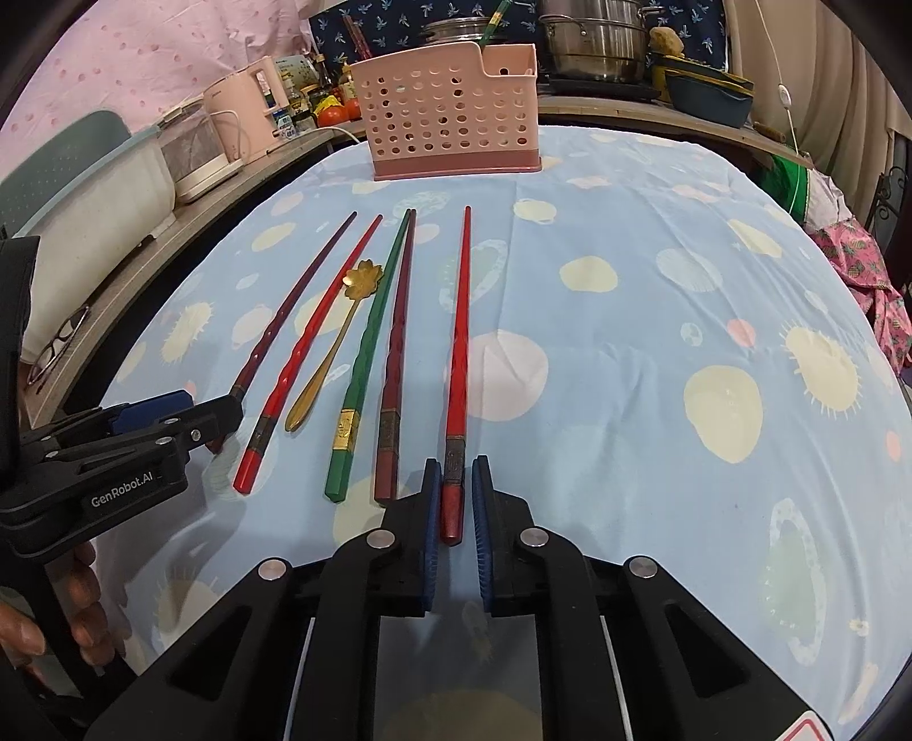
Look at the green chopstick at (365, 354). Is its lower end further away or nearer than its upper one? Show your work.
Ends: lower (333, 502); upper (410, 209)
Axis, upper to lower (right, down, forward): (-0.03, 0.76, -0.64)
Result: nearer
